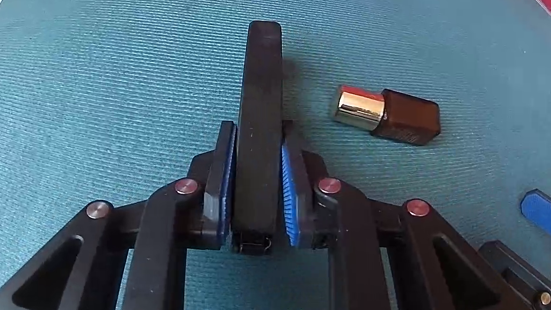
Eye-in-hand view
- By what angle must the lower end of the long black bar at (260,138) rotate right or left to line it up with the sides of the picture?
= Turn it right by 2 deg.
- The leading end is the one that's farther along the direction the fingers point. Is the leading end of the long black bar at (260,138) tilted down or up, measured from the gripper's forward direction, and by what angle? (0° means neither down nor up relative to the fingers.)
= Up by 34 deg.
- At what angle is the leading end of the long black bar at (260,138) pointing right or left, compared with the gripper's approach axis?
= Right by 4 deg.
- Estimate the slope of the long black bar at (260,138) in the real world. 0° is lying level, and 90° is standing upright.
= 0 deg.
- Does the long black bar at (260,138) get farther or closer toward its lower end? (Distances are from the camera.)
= Closer.
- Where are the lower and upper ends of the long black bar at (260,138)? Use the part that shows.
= (255,254) and (264,21)
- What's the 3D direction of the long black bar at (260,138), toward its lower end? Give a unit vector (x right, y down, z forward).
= [-0.01, 0.93, -0.36]
